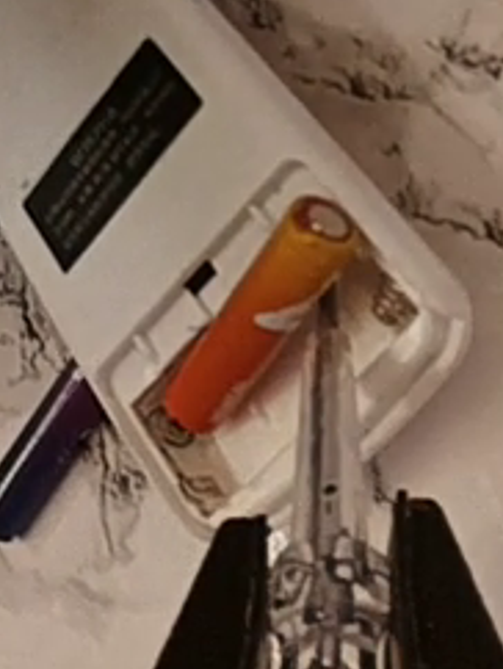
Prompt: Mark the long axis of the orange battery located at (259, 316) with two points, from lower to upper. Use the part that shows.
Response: (178, 425) and (338, 205)

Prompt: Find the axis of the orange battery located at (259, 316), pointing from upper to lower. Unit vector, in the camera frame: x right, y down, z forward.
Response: [-0.49, 0.68, 0.54]

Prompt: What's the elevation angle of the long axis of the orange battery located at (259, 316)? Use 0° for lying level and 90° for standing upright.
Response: 24°

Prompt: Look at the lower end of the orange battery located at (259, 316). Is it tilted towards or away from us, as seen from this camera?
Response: away from us

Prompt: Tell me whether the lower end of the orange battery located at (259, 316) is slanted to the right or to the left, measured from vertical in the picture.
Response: to the left

